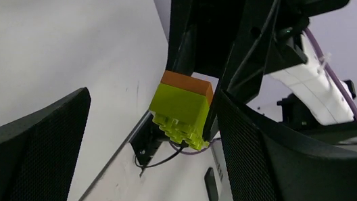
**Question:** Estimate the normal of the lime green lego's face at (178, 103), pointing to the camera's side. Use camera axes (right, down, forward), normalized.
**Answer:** x=-0.15, y=-0.15, z=-0.98

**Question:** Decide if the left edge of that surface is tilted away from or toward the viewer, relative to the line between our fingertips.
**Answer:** away

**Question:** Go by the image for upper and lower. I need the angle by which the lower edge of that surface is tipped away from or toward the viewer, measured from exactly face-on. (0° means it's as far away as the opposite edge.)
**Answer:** 8 deg toward

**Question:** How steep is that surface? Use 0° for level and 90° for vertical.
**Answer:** 72 deg

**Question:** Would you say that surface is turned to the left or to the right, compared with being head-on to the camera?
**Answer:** left

